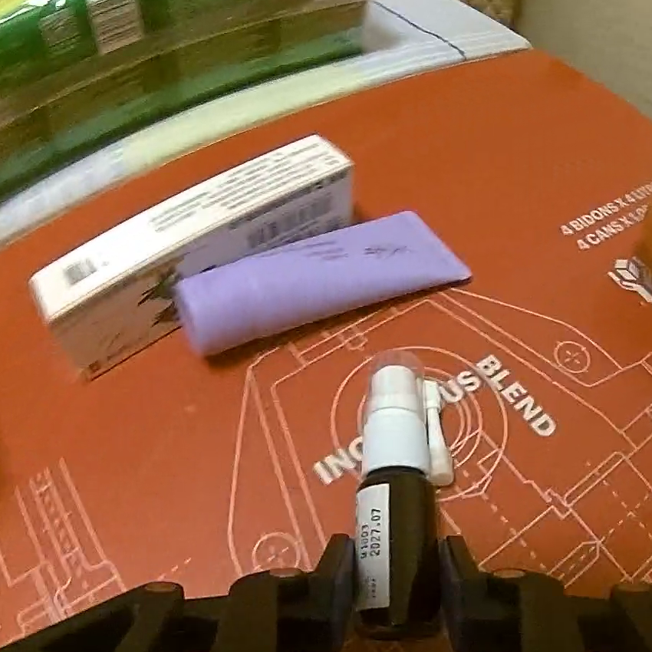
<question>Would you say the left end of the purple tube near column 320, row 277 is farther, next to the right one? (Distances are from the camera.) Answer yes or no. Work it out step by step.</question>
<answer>Ends: left column 181, row 324; right column 461, row 237
Axis, right to left (right, down, forward): [-0.85, 0.30, -0.44]
Result: no</answer>
